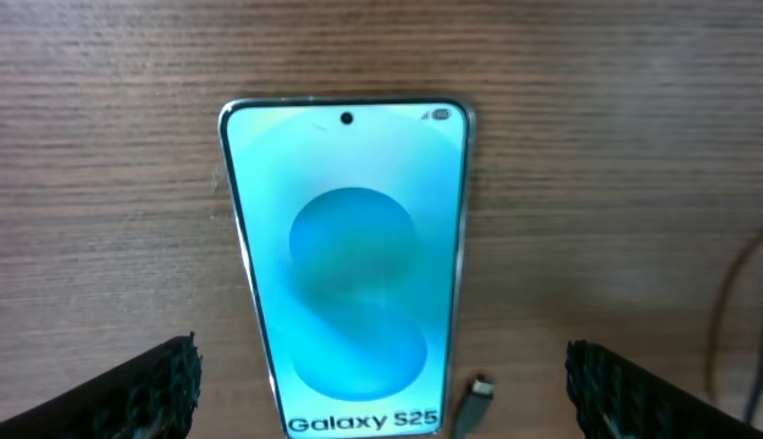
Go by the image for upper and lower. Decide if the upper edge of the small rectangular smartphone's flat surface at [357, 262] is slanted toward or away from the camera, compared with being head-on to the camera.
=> toward the camera
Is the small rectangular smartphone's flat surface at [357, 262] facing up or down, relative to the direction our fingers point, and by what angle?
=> down by 1 degree
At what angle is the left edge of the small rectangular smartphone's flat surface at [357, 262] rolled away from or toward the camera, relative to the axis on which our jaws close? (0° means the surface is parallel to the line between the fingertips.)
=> toward the camera by 5 degrees
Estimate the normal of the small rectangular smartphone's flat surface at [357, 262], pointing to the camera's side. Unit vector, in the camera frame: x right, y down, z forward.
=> x=0.06, y=0.45, z=-0.89
